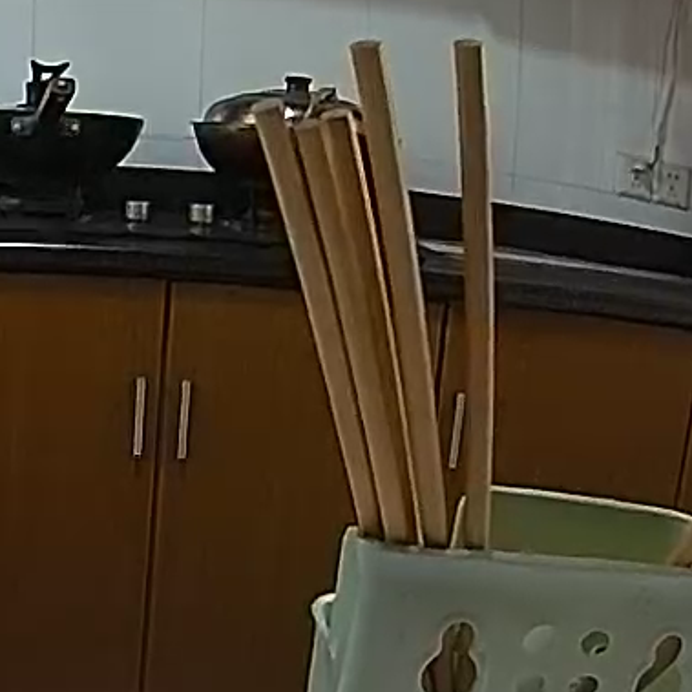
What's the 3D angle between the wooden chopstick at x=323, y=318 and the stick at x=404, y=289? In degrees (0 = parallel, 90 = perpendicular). 4°
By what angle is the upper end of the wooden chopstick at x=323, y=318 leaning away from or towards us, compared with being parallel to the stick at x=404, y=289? 3° towards
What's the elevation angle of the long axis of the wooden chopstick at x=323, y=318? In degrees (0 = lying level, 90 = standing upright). 61°
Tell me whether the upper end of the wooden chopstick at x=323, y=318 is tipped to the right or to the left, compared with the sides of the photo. left
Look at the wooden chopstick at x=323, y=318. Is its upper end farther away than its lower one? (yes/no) no
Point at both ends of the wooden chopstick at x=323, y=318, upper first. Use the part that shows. x=267, y=101 and x=371, y=538
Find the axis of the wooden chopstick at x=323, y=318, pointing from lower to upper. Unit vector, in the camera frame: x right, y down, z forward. [-0.17, -0.84, -0.52]
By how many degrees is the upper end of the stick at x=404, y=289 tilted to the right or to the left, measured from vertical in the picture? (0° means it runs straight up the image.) 8° left
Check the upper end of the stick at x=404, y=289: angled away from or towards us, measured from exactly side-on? towards
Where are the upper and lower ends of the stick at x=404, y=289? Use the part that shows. x=363, y=40 and x=430, y=542
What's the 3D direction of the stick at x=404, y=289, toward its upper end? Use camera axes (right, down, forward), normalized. [-0.13, -0.87, -0.48]
